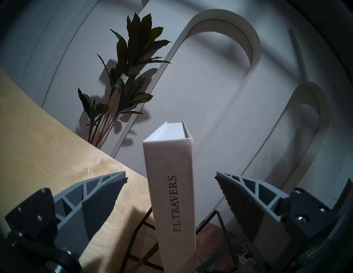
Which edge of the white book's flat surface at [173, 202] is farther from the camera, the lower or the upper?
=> Lower.
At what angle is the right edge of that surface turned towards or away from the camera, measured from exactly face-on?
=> Towards by 4 deg.
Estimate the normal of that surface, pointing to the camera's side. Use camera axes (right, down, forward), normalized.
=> [-0.03, 0.18, -0.98]
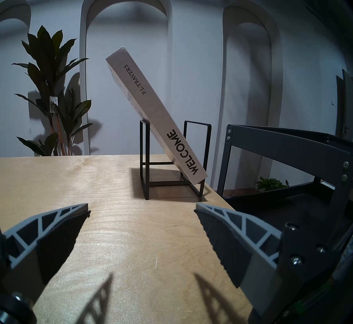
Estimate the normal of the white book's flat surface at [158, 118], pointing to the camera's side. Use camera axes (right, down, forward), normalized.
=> [0.27, 0.31, -0.91]
